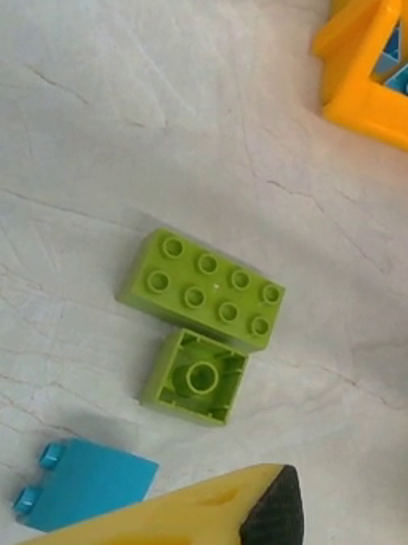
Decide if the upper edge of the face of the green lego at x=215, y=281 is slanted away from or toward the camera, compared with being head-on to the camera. Away from the camera.
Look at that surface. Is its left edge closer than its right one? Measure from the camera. Yes.
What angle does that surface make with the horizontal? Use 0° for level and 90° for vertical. 1 degree.
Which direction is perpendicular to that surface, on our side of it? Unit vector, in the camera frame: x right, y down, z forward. (0.39, -0.18, -0.90)
